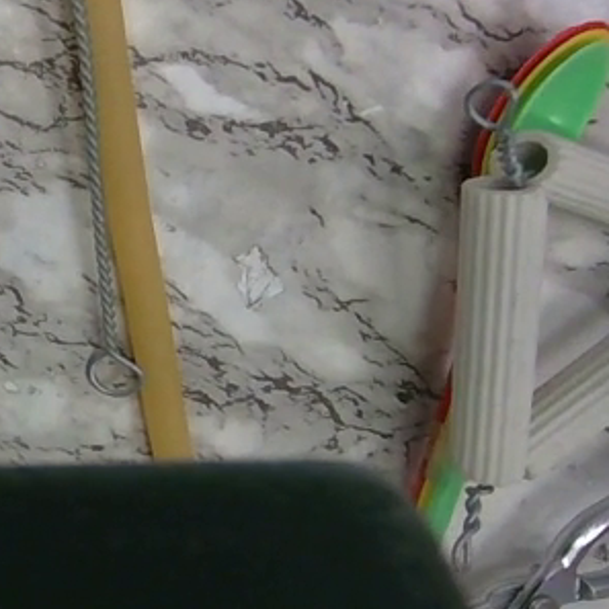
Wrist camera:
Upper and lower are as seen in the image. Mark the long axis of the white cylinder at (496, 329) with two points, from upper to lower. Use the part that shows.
(503, 179) and (488, 482)
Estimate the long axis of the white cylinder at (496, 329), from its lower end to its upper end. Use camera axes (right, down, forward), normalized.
x=0.01, y=-0.89, z=-0.45
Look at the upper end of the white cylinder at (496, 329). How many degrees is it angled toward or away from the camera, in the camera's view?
toward by 28 deg
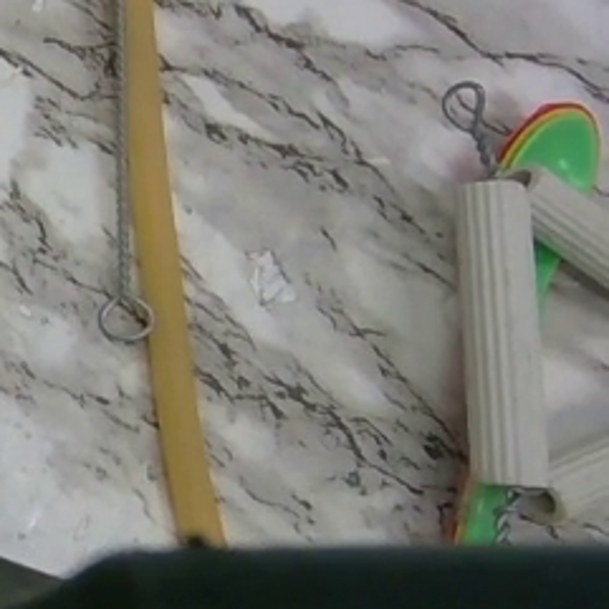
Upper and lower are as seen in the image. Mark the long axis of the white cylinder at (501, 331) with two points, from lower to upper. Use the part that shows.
(511, 486) and (492, 180)
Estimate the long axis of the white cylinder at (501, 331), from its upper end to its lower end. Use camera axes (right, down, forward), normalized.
x=0.00, y=0.99, z=-0.15
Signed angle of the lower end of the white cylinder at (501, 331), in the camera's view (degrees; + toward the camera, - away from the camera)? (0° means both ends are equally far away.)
8
